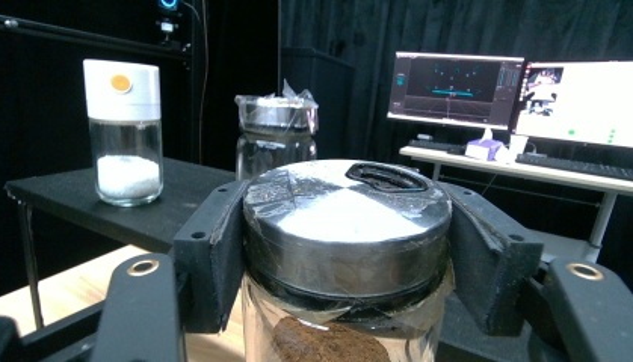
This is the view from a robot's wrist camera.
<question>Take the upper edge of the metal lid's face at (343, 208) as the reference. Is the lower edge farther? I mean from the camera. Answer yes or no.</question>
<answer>No</answer>
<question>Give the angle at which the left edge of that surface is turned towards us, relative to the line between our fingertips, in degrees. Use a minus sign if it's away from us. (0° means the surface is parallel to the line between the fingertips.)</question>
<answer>0</answer>
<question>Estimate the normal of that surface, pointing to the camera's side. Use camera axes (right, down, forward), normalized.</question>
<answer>x=0.01, y=-0.91, z=-0.41</answer>
